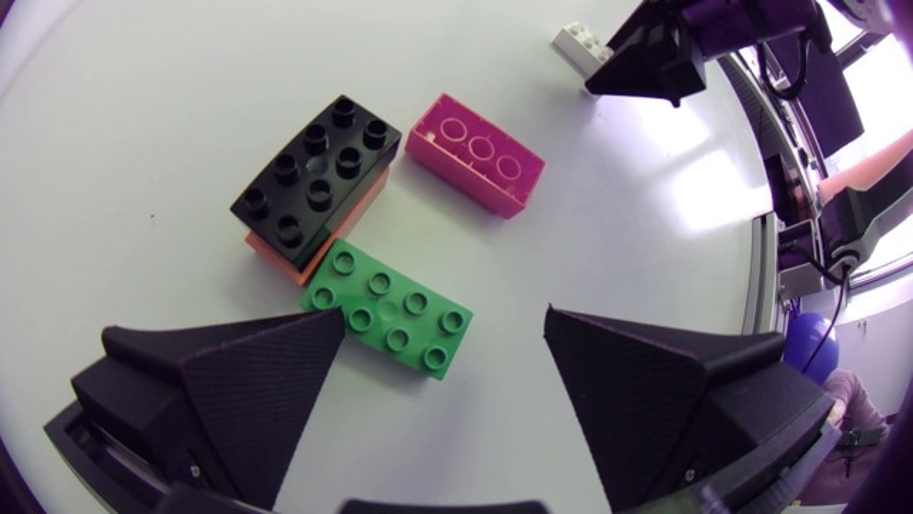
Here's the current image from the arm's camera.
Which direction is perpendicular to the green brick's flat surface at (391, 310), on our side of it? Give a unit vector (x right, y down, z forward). [0.26, -0.14, -0.96]
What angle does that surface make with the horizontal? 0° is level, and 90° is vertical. 5°
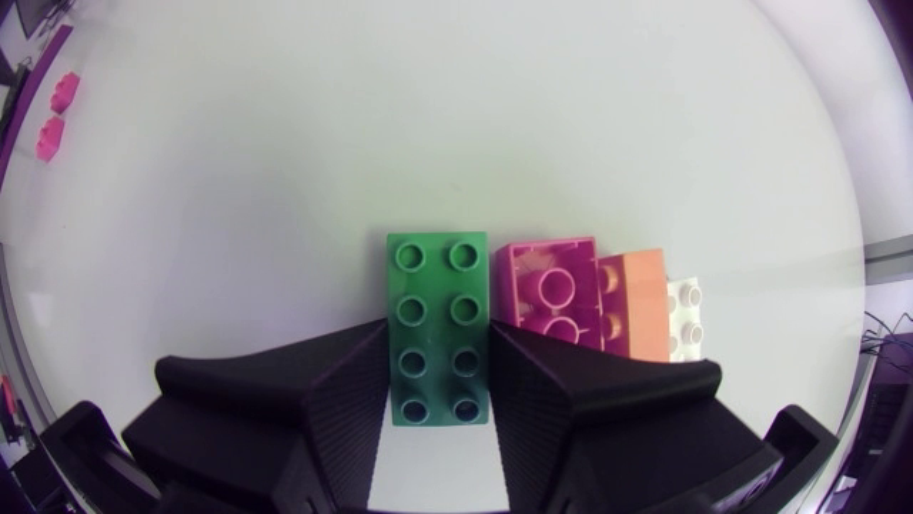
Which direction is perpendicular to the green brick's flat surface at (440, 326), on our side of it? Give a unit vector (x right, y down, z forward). [0.04, -0.02, -1.00]
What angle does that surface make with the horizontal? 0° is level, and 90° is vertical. 5°
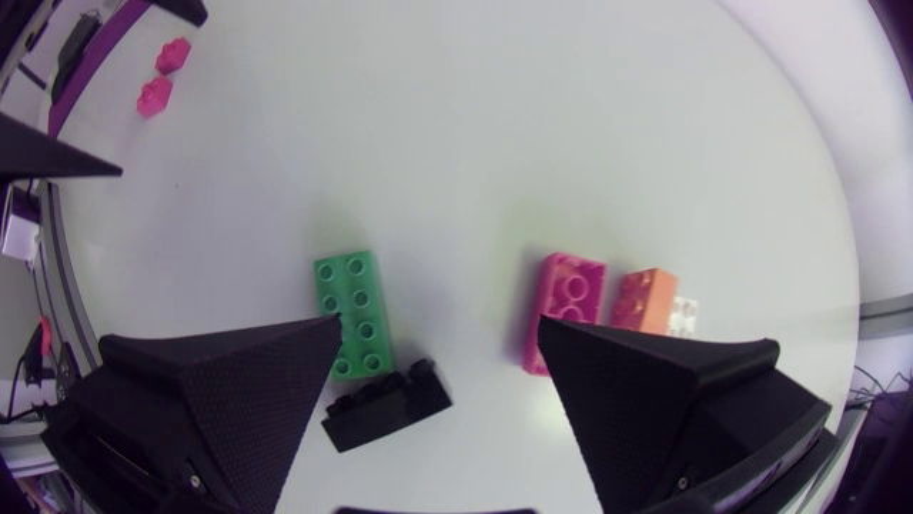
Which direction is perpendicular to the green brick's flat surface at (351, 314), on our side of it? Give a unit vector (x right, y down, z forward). [0.08, -0.16, -0.98]
